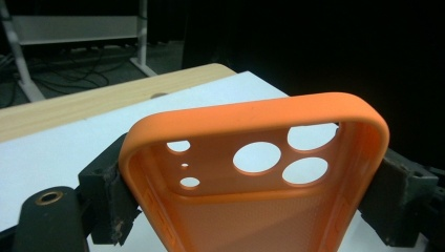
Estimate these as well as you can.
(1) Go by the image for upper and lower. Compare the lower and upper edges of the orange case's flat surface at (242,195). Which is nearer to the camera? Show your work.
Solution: Normal (right, down, forward): [-0.01, 0.54, -0.84]
Result: The upper edge.
